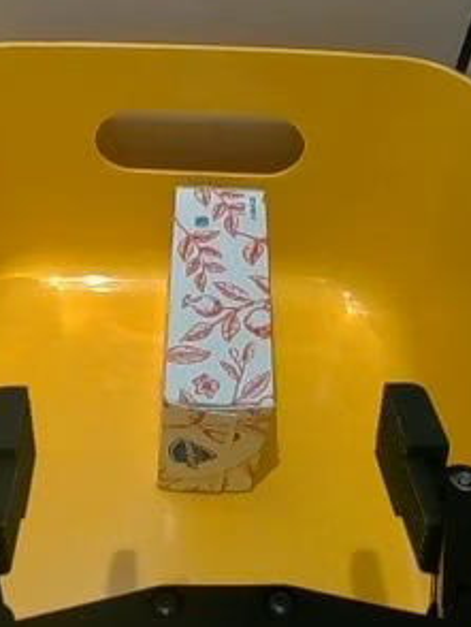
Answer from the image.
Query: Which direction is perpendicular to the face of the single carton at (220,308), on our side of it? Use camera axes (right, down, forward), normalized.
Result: [0.07, -0.59, -0.80]
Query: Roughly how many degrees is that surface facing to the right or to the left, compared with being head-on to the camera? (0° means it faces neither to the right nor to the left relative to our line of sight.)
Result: right by 4 deg
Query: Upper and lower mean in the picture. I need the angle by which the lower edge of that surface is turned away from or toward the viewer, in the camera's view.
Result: toward by 37 deg
